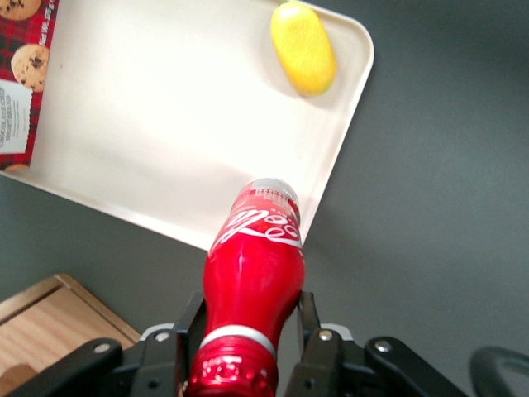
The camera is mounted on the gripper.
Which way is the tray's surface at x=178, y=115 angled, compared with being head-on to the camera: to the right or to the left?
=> Left.
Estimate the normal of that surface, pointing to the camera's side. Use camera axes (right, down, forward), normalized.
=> x=-0.11, y=0.20, z=-0.97
